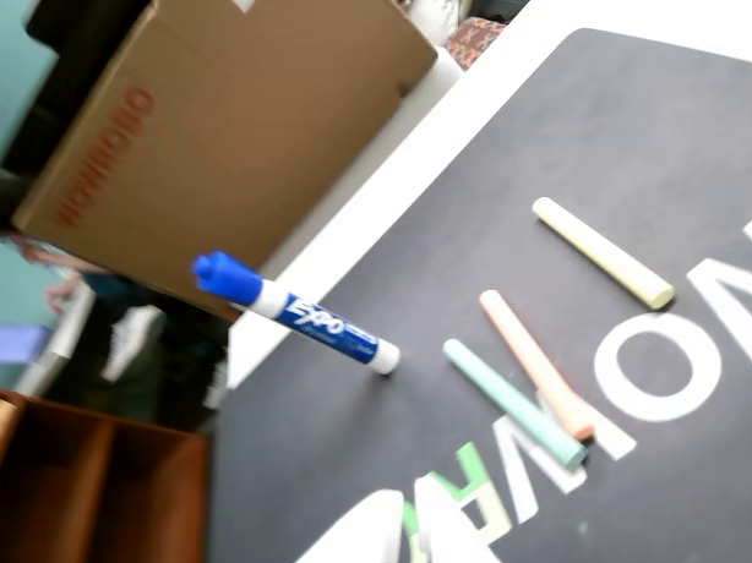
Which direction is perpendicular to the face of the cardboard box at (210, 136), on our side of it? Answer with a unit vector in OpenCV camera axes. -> x=0.29, y=0.56, z=-0.77
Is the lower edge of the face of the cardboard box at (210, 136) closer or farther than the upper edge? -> farther
